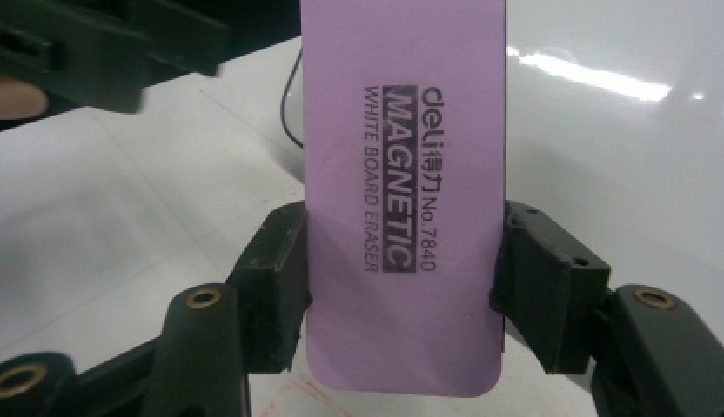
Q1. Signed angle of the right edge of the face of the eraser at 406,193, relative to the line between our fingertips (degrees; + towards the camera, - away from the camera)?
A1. 6

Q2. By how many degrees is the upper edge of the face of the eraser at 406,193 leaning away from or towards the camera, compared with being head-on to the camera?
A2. Towards by 6°.

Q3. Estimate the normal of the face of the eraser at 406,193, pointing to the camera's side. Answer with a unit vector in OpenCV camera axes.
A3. x=-0.12, y=0.14, z=-0.98

